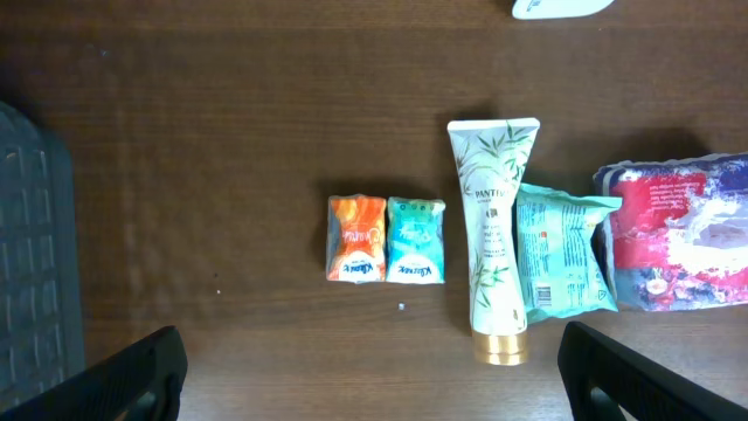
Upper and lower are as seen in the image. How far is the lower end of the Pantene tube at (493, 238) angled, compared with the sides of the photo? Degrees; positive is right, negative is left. 3
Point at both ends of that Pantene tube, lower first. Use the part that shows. (499, 364) and (486, 118)
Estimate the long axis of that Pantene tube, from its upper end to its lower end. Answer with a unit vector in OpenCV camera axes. [0.05, 1.00, -0.01]
